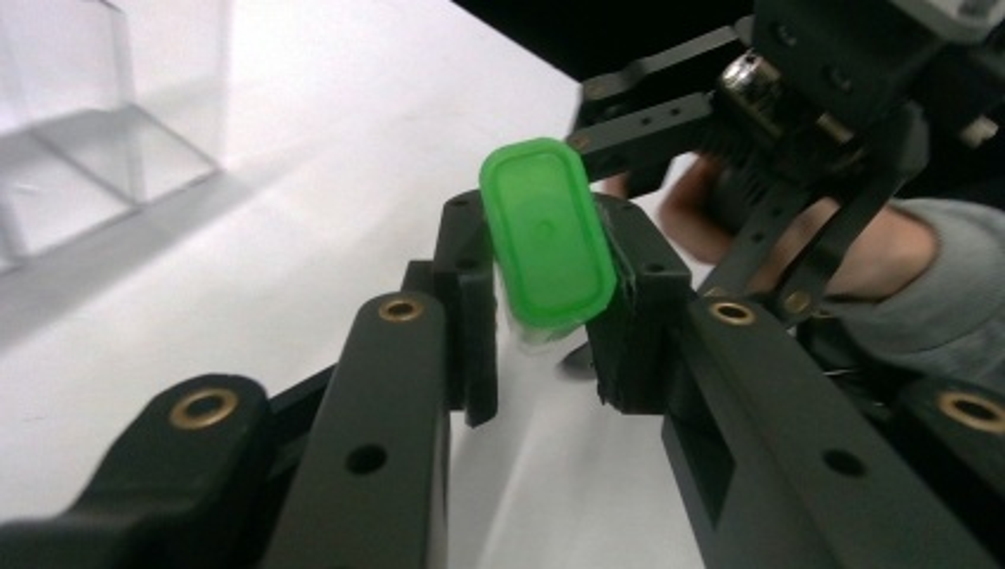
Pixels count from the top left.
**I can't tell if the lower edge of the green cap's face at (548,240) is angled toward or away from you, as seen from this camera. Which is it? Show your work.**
Normal (right, down, forward): (0.00, -0.14, -0.99)
Result: Toward me.

